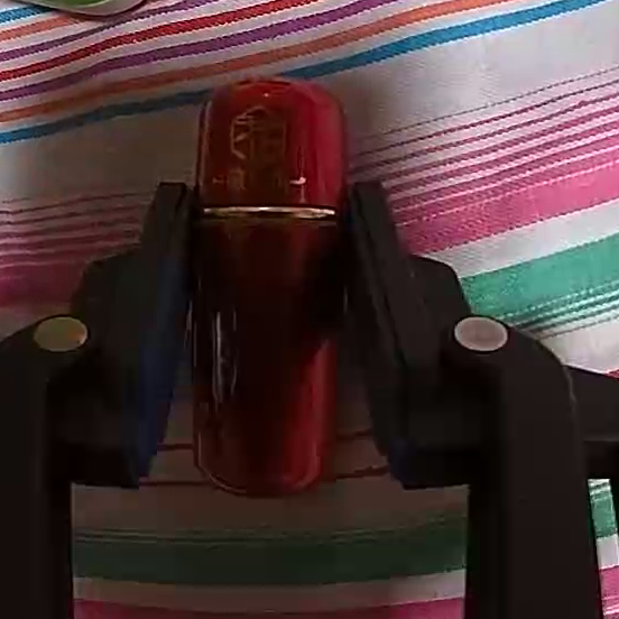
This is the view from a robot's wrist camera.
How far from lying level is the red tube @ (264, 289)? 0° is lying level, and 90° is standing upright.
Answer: 1 degree
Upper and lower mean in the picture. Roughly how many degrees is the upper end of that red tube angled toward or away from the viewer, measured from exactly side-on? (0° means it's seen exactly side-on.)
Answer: 4 degrees toward
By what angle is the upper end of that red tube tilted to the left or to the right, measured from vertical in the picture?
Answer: 2 degrees right
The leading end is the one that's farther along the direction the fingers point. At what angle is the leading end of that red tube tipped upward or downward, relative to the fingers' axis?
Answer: 56 degrees up
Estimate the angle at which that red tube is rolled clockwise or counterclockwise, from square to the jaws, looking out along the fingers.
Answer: 2 degrees CW
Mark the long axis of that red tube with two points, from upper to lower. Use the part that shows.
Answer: (271, 79) and (257, 496)
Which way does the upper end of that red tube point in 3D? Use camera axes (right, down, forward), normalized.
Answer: (0.03, -1.00, -0.09)
